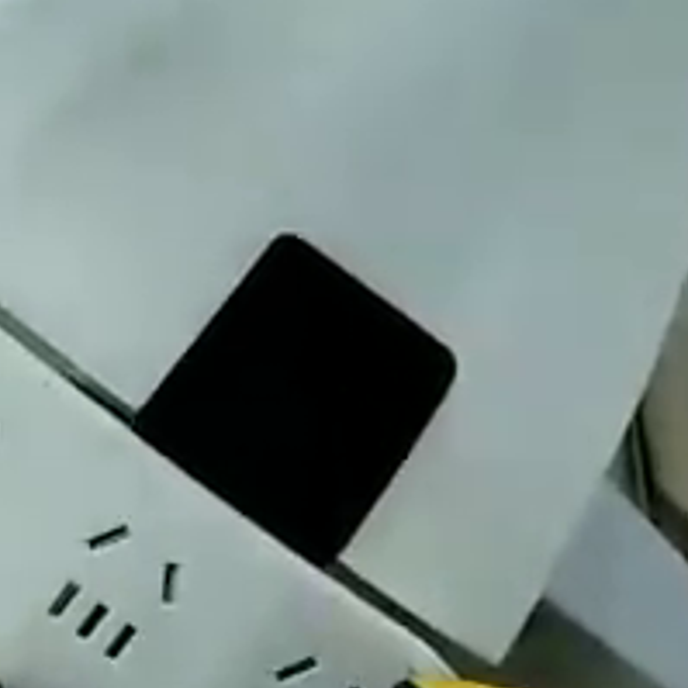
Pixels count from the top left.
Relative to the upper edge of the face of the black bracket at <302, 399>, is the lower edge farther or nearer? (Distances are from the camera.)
nearer
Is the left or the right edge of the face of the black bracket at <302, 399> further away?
the right edge
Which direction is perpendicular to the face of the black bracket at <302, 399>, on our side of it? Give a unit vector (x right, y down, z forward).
x=0.27, y=-0.25, z=-0.93
